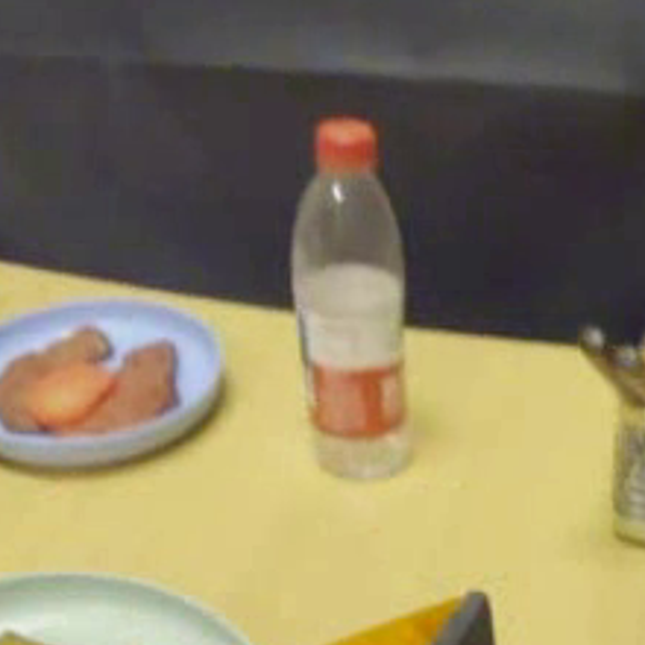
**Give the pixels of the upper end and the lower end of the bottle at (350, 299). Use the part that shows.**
(342, 118) and (371, 479)

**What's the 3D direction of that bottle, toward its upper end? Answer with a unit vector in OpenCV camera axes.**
[-0.07, -0.93, -0.37]

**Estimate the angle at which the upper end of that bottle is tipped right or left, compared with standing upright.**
Right by 1°.

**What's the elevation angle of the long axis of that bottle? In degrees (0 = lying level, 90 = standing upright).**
85°.

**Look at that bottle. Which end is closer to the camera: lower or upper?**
Upper.

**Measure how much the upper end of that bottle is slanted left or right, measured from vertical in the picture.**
Left by 4°.

